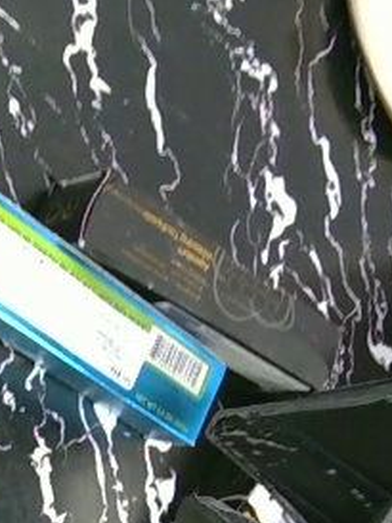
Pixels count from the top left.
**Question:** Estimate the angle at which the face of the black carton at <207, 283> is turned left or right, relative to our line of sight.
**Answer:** right by 45 deg

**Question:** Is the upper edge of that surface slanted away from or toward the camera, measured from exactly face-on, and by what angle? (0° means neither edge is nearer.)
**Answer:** away from the camera by 8 deg

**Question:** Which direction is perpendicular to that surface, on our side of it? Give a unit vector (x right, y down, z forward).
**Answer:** (0.70, -0.13, -0.71)

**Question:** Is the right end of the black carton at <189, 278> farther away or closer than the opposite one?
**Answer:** farther away

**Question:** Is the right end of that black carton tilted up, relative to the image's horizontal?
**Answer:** no

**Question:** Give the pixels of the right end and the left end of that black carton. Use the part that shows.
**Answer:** <326, 382> and <57, 179>

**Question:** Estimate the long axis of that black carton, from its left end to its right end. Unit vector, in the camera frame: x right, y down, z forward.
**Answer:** (0.64, 0.51, 0.58)

